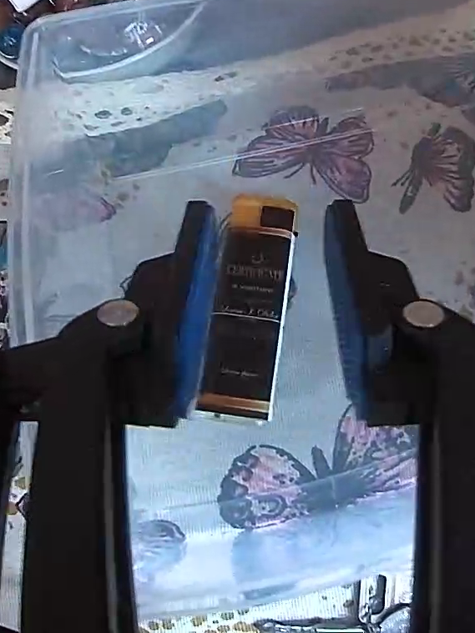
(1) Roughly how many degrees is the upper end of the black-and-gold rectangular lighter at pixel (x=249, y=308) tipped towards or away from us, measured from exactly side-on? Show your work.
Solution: Ends: upper (x=265, y=196); lower (x=232, y=419)
Axis, lower to upper (right, down, forward): x=0.15, y=-0.95, z=0.26
Result: away by 17°
